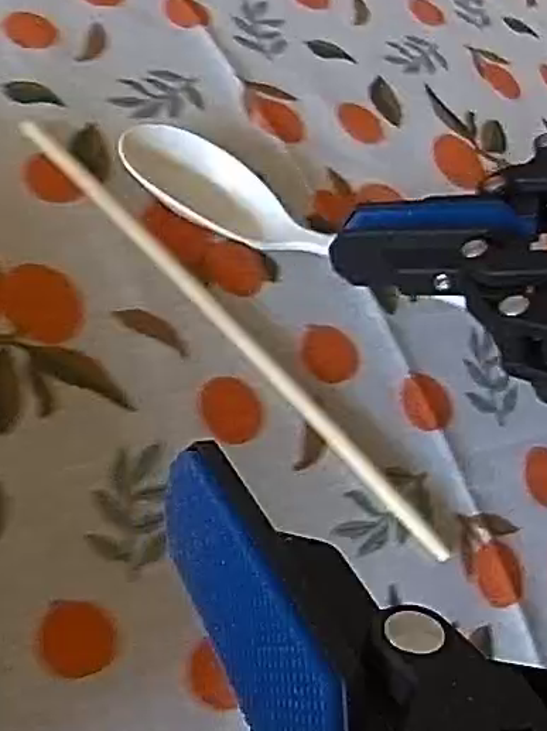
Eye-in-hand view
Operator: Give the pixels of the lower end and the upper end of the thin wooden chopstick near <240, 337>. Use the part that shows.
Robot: <446, 560> and <20, 122>
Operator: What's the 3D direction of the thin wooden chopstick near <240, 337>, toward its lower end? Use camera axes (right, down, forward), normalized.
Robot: x=0.70, y=0.71, z=-0.06
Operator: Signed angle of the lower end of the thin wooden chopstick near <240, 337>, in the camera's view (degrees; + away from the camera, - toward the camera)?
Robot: -7
